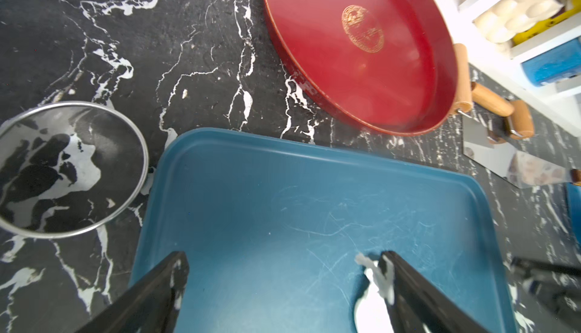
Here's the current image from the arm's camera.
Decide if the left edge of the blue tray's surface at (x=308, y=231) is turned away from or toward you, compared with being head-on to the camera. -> Toward
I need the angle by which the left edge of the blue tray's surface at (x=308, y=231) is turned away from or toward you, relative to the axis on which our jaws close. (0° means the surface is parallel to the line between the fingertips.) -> Toward by 20°
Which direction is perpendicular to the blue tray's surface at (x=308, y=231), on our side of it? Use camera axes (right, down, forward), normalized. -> [0.37, -0.19, -0.91]
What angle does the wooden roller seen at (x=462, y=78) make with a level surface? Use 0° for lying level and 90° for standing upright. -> 0°
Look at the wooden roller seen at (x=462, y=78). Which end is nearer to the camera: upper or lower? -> Lower
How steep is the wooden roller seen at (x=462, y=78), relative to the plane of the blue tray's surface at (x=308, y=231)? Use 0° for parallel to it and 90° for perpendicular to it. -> 0°
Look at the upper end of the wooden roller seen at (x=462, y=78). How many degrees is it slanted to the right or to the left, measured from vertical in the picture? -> Left by 2°
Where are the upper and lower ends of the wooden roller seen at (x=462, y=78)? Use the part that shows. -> (x=461, y=41) and (x=463, y=114)
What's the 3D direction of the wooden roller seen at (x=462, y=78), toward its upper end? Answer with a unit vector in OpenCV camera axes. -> [0.31, -0.90, 0.31]
